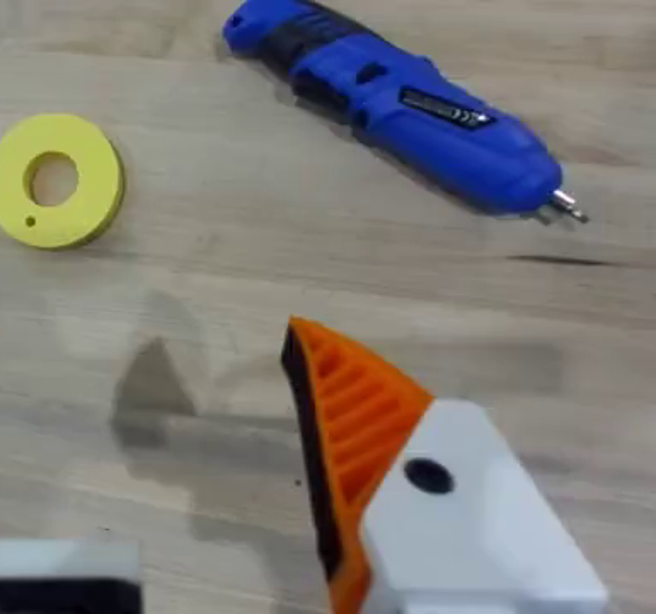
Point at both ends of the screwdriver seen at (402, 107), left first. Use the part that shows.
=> (237, 3) and (586, 222)
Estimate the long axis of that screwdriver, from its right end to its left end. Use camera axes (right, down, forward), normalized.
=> x=-0.79, y=-0.61, z=-0.03
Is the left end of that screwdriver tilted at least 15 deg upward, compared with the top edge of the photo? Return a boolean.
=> True
